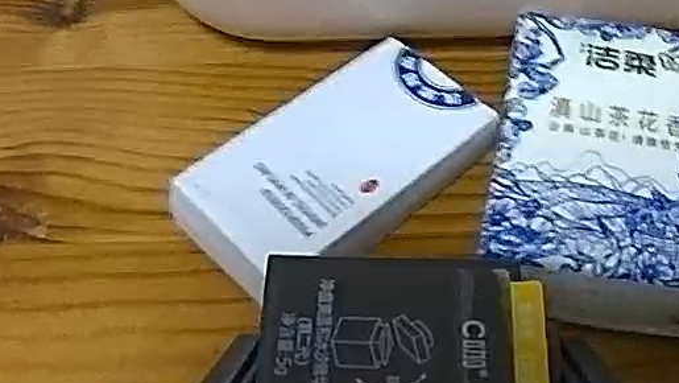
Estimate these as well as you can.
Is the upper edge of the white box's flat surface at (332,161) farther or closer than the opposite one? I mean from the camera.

Farther.

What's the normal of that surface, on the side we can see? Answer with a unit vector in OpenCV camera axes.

[0.01, -0.60, -0.80]

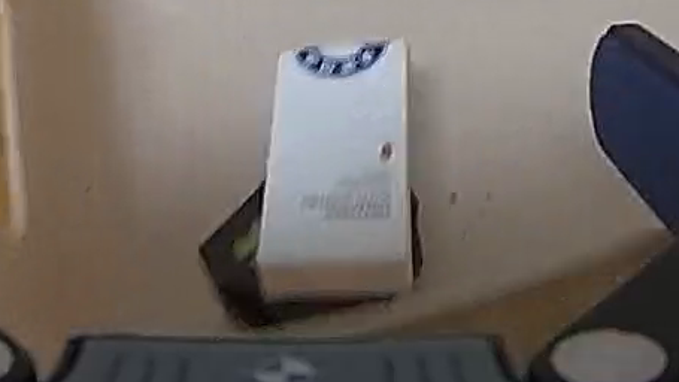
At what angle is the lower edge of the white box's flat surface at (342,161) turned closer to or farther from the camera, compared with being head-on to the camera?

34 degrees closer.

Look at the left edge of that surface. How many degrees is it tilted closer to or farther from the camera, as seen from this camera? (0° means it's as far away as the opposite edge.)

9 degrees farther.

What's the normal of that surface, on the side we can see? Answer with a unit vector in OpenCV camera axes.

[-0.13, -0.53, -0.84]

